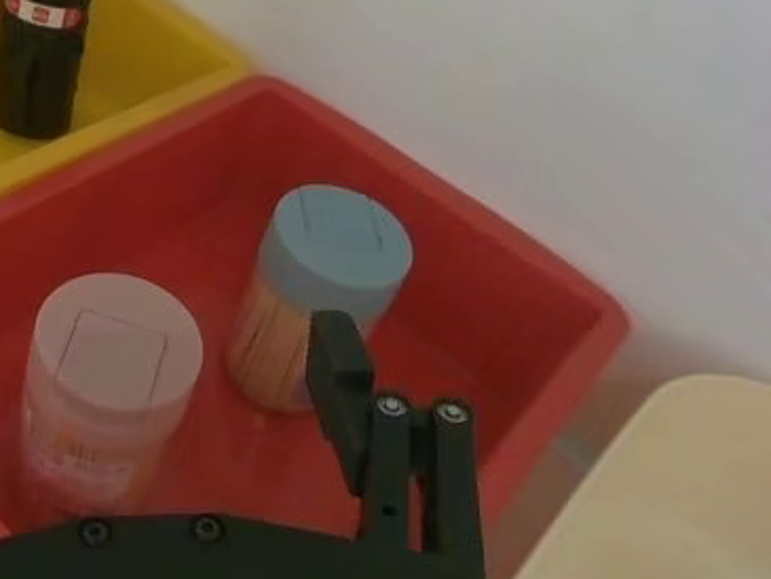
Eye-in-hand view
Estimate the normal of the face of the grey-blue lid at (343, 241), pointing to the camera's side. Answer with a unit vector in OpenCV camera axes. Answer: [0.38, -0.64, -0.67]
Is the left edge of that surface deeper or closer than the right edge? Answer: closer
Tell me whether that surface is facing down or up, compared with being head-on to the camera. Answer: up
